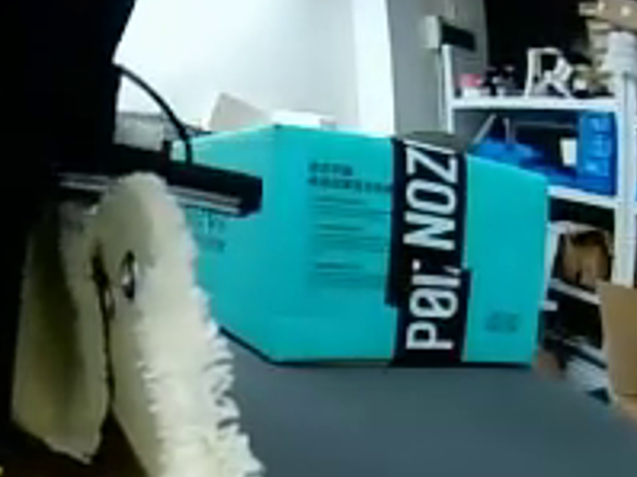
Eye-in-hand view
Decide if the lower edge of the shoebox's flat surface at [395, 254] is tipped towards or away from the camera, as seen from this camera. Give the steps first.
Normal (right, down, forward): x=0.45, y=0.11, z=-0.89
Result: away
